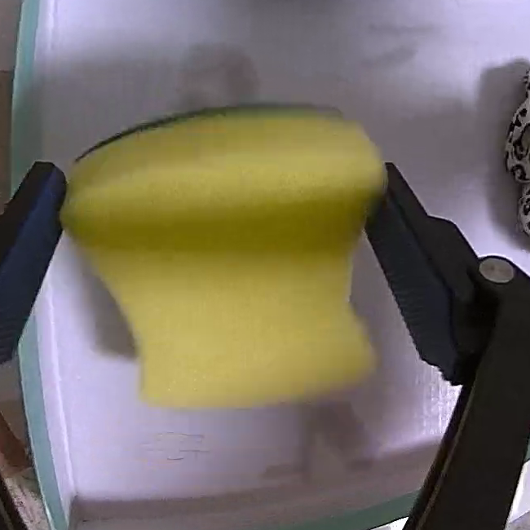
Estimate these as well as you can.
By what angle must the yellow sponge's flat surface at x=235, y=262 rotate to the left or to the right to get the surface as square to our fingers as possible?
turn it left by 1 deg
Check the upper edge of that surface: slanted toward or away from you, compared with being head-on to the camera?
toward
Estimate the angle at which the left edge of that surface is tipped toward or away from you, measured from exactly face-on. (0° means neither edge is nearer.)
toward by 5 deg
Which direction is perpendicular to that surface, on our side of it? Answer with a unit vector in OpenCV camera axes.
[0.12, 0.57, -0.81]
